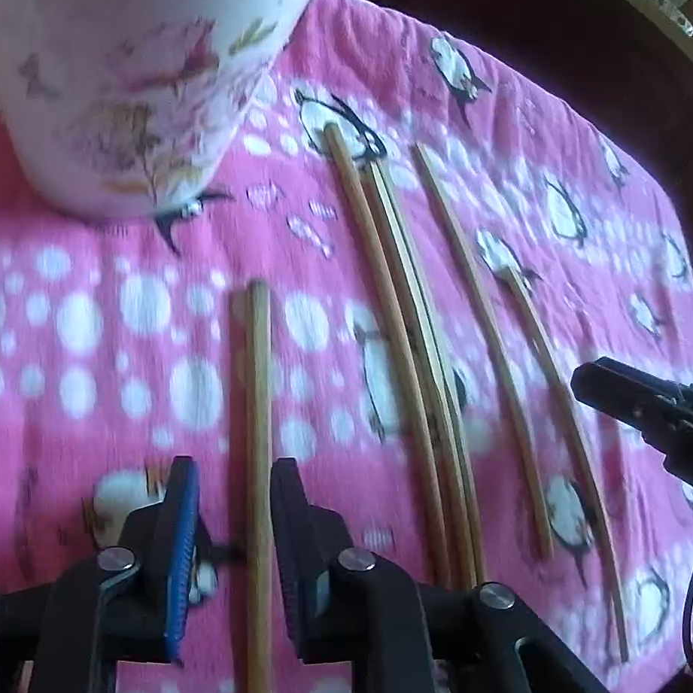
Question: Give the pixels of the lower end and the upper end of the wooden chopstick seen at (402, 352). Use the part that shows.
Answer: (444, 588) and (329, 123)

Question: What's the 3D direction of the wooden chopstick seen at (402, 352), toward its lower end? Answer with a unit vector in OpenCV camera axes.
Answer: [0.20, 0.92, -0.34]

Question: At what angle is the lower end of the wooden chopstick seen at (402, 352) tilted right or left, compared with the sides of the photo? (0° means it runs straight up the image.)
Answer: right by 14°

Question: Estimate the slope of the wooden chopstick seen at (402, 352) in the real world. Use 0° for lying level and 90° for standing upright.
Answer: 1°

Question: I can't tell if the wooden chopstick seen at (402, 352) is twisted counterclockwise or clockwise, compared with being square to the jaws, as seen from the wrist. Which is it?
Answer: counterclockwise

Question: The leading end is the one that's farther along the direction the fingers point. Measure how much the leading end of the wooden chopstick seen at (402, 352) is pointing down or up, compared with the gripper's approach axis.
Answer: up by 54°

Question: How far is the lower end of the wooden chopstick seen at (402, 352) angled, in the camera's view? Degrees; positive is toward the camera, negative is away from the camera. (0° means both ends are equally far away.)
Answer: 23

